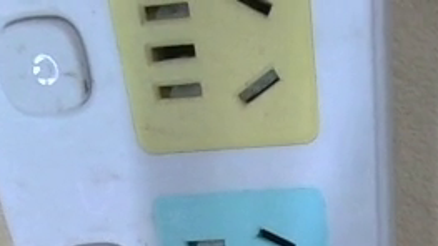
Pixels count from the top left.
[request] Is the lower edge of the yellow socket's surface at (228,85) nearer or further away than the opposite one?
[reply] further away
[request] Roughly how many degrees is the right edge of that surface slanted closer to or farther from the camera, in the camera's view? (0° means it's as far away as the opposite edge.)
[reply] 11 deg closer
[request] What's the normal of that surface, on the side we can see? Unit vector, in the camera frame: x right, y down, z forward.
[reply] x=-0.20, y=0.24, z=-0.95
